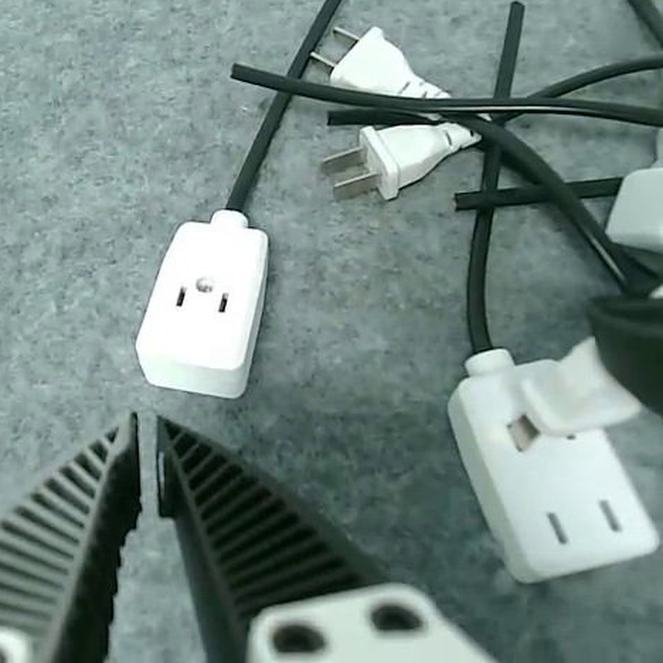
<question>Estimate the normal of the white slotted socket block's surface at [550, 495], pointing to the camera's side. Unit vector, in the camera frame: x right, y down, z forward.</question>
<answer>x=0.07, y=-0.44, z=-0.90</answer>
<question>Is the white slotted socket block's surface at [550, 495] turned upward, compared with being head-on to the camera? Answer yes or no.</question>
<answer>yes</answer>
